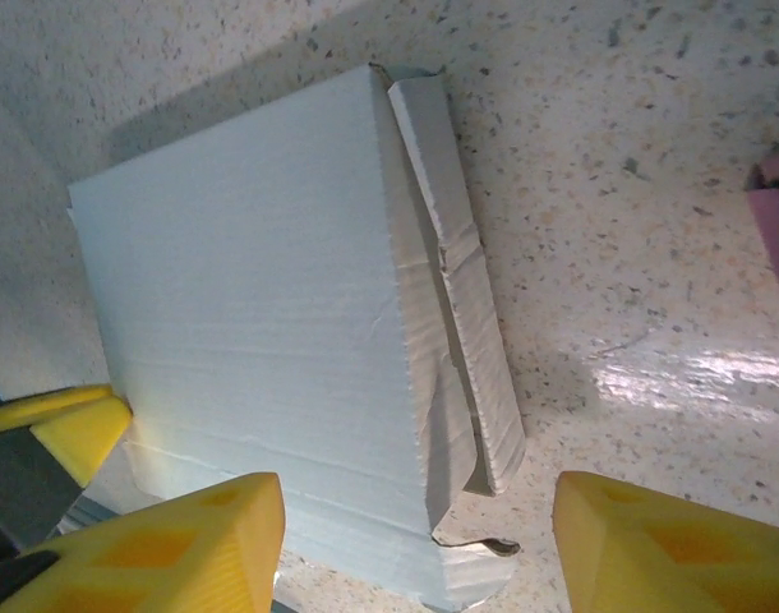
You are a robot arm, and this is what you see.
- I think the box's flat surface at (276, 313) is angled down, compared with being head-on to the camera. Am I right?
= Yep
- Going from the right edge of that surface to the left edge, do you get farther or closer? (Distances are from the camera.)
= Farther
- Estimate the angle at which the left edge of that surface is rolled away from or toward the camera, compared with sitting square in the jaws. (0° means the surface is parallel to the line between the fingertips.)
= Away by 34°
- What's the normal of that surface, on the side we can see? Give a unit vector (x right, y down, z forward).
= x=-0.60, y=0.21, z=-0.77
